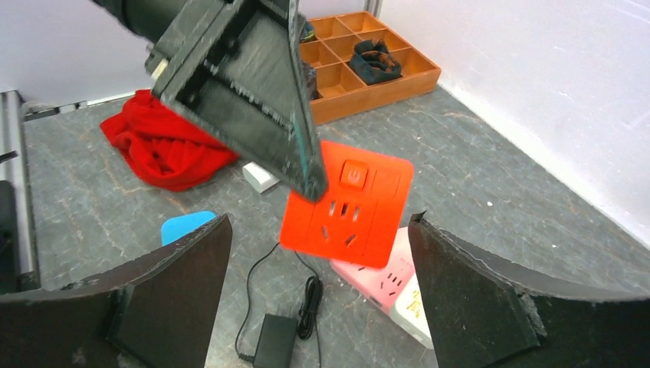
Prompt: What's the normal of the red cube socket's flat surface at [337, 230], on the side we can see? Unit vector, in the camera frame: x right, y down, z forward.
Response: [0.00, 0.12, -0.99]

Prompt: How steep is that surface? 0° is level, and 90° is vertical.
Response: 47°

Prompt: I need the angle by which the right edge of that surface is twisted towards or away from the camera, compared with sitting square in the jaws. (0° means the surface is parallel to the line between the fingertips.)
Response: 0°

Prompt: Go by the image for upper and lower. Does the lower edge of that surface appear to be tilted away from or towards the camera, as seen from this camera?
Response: away from the camera

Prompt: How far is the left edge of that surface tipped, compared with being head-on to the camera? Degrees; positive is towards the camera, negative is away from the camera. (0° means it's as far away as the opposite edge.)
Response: 2

